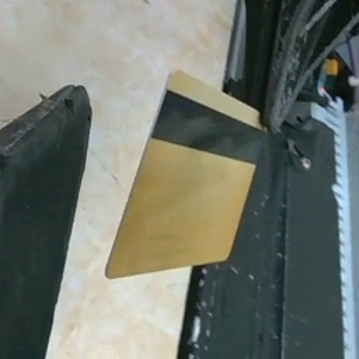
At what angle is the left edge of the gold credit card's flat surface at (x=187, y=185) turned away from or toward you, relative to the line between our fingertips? 57° toward
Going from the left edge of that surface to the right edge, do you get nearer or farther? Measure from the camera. farther
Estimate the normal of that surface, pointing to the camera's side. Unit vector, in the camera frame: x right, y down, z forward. [0.80, 0.30, -0.52]
